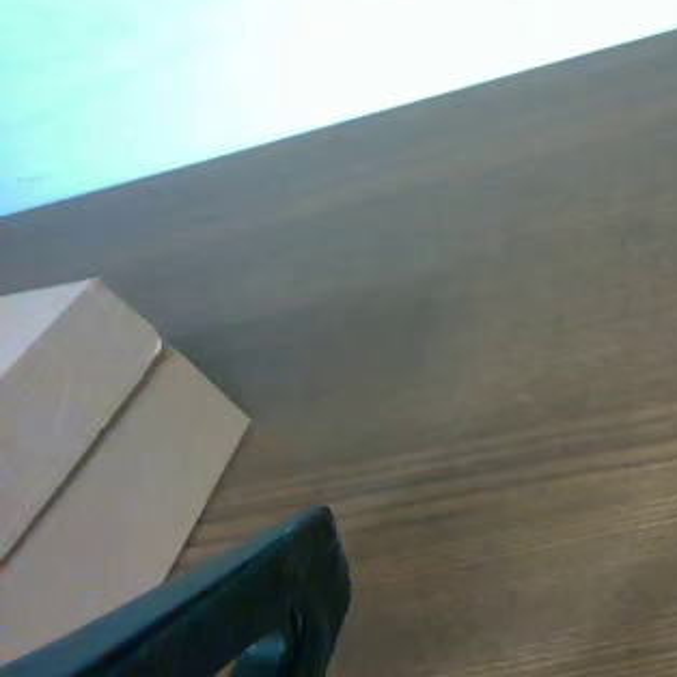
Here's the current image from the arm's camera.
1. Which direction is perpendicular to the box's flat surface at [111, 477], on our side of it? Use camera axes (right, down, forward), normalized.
x=0.84, y=-0.09, z=-0.53
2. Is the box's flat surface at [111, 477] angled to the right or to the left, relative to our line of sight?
To the right.
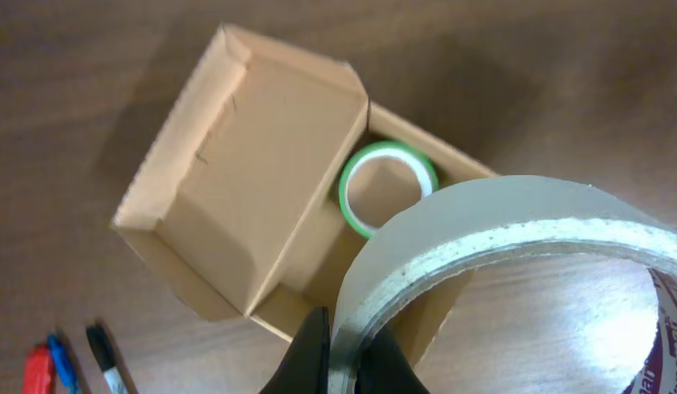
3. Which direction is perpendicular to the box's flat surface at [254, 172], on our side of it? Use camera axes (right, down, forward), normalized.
x=-0.39, y=-0.19, z=-0.90
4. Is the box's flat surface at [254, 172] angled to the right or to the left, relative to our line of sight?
To the left.
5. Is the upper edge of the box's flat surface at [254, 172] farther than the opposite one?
Yes.
